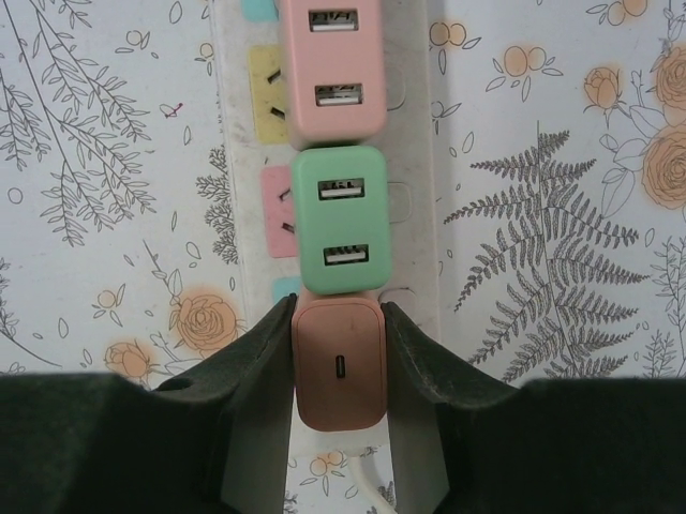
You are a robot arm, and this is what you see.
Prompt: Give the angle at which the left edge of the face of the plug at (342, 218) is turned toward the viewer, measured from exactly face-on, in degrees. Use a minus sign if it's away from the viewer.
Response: 5

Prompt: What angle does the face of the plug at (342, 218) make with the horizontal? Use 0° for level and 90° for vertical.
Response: 2 deg.

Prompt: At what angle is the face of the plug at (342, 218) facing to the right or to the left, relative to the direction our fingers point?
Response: 7 deg right.

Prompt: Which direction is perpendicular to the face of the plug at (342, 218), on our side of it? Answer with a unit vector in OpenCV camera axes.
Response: [0.08, 0.20, -0.98]

